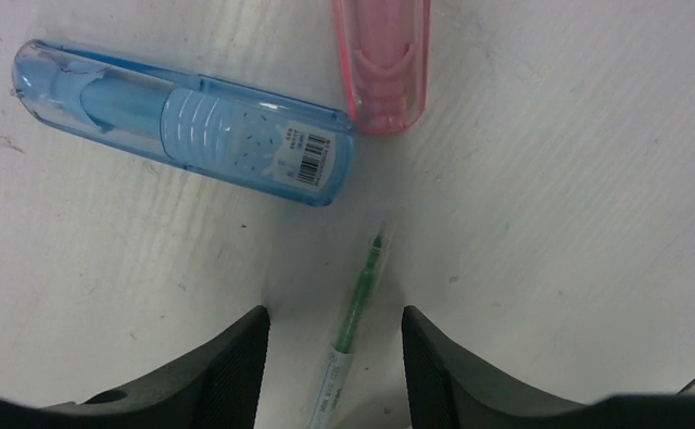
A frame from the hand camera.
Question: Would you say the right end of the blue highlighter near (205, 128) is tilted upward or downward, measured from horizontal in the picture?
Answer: down

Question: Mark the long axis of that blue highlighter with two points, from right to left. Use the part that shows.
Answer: (350, 167) and (13, 76)

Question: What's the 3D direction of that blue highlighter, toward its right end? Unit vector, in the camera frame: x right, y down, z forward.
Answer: (0.96, 0.24, 0.10)

